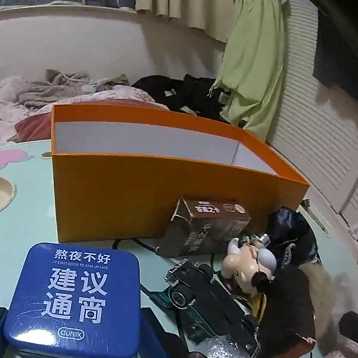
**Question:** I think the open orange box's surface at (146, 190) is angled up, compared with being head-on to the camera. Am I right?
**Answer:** no

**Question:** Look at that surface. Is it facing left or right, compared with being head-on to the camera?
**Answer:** right

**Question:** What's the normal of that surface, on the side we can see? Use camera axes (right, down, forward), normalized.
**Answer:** (0.38, 0.53, -0.76)

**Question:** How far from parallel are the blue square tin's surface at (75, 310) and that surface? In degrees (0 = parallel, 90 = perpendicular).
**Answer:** 87 deg

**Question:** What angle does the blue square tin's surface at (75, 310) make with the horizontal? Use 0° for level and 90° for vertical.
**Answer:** 3 deg

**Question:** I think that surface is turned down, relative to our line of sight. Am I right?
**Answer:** no

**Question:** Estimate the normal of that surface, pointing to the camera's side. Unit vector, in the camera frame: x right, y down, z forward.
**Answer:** (0.29, -0.82, -0.49)

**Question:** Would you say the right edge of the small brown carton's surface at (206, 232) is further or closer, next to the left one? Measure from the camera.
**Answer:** further

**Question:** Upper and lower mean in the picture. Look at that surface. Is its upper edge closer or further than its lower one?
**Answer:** closer

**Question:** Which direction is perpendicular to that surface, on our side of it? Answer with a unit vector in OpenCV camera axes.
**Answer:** (0.41, 0.52, -0.75)

